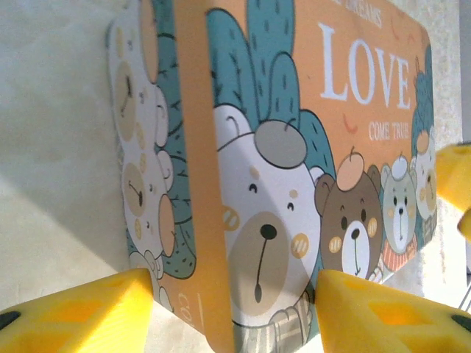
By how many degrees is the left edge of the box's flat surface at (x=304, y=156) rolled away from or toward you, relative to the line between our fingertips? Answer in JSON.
{"direction": "toward", "degrees": 41}

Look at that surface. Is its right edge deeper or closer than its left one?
Deeper

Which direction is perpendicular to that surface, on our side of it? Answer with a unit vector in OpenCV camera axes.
(0.66, 0.02, -0.75)

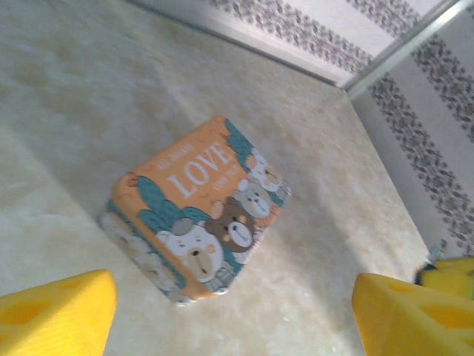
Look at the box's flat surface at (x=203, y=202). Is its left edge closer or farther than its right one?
Closer

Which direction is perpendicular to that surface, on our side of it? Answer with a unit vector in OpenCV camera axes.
(0.56, -0.48, -0.68)

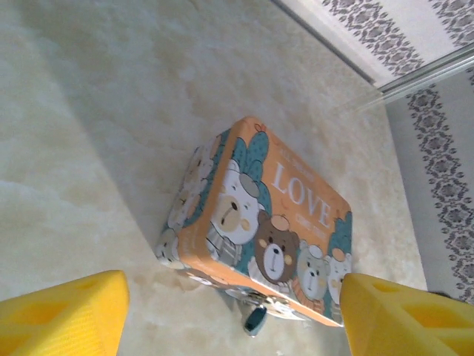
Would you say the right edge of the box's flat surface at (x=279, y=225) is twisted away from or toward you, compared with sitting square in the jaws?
Away

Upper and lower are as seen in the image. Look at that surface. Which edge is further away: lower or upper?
Upper

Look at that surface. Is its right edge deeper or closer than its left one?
Deeper

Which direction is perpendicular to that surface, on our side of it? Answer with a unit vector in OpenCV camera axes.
(0.67, -0.27, -0.70)

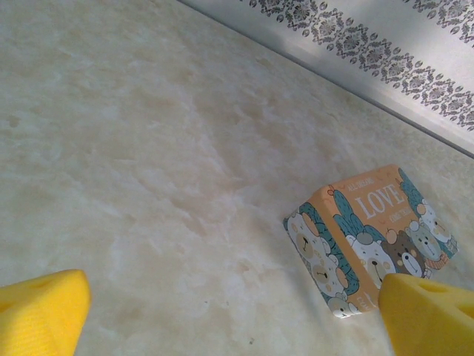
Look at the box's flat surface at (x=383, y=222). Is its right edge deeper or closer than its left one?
Deeper

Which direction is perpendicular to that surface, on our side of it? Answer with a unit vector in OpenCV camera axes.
(0.42, -0.53, -0.74)

